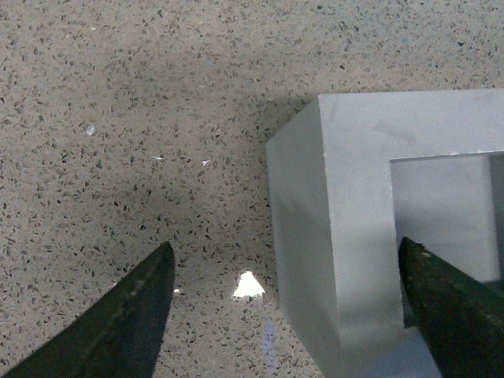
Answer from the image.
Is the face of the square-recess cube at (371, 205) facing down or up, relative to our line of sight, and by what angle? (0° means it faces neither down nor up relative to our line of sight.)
1° up

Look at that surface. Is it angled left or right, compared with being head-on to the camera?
right

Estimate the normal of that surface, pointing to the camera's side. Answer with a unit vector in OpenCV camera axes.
[0.17, -0.06, -0.98]

